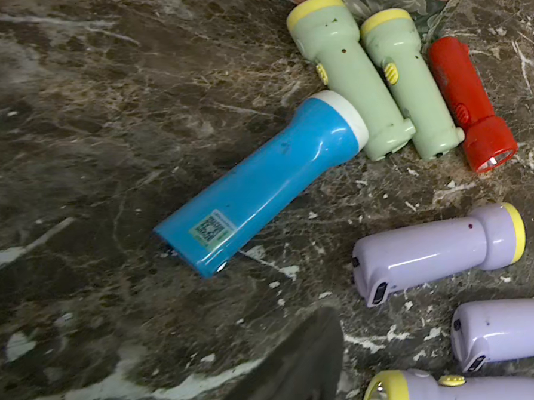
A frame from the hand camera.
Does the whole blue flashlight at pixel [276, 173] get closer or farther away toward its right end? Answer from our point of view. Farther away
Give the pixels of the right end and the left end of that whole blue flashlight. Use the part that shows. [352, 105] and [181, 257]
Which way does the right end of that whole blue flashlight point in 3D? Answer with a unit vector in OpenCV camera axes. (0.70, -0.69, 0.16)
